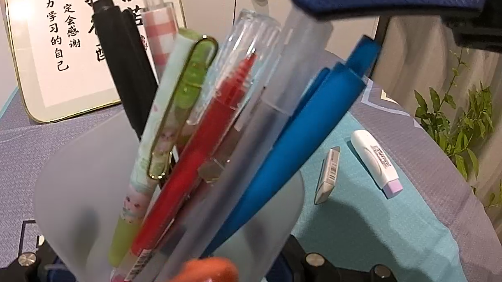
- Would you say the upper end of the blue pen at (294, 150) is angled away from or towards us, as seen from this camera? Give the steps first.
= Ends: upper (370, 38); lower (201, 250)
Axis, lower to upper (right, down, forward): x=0.59, y=-0.76, z=-0.27
Result: towards us
